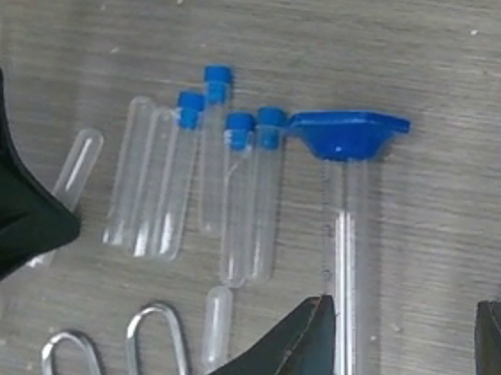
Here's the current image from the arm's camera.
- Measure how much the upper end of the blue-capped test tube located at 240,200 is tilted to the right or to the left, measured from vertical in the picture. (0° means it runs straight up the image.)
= To the right by 3 degrees.
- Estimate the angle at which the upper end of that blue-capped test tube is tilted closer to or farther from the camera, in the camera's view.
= Farther from the camera by 2 degrees.
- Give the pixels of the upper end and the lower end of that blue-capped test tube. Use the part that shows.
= 244,112 and 235,287
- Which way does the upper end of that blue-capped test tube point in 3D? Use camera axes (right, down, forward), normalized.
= [0.06, -1.00, 0.05]
